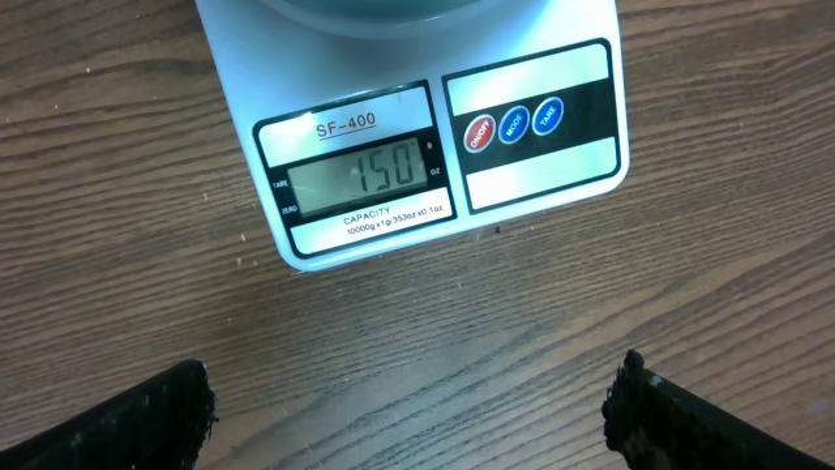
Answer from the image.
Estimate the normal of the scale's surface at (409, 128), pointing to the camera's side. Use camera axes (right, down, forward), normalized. x=0.12, y=0.27, z=-0.96
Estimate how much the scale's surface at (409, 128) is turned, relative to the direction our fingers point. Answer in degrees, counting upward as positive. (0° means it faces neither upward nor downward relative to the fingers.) 10
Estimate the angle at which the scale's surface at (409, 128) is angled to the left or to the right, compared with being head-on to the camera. to the right by 6°
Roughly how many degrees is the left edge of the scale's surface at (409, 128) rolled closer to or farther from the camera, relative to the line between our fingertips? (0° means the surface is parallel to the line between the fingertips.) closer to the camera by 8°
